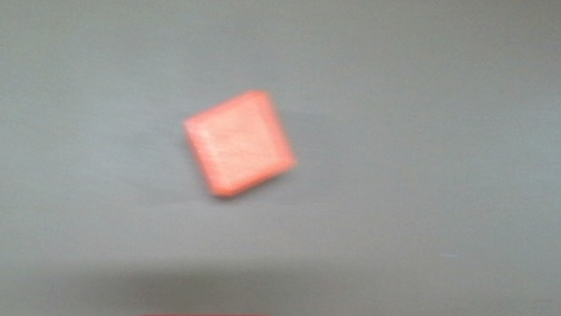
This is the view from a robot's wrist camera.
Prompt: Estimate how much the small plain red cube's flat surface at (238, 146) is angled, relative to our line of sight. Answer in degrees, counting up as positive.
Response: 4

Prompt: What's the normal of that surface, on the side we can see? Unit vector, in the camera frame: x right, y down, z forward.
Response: x=0.22, y=-0.05, z=-0.97

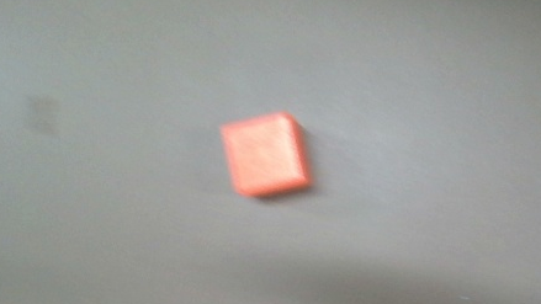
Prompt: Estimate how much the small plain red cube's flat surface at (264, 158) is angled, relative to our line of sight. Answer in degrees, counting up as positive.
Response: 2

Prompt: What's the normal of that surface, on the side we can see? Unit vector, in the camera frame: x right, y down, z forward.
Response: x=-0.23, y=-0.04, z=-0.97

